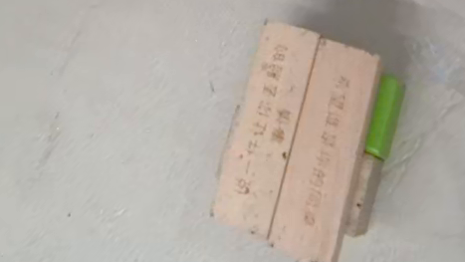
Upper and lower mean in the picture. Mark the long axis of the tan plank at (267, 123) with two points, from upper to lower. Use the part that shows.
(294, 25) and (237, 228)
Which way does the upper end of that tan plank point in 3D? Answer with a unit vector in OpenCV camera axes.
x=0.31, y=-0.95, z=-0.02
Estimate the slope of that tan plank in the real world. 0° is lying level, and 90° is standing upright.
0 degrees
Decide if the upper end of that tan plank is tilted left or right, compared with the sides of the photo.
right
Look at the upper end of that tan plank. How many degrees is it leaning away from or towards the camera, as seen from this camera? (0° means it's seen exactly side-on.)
0 degrees
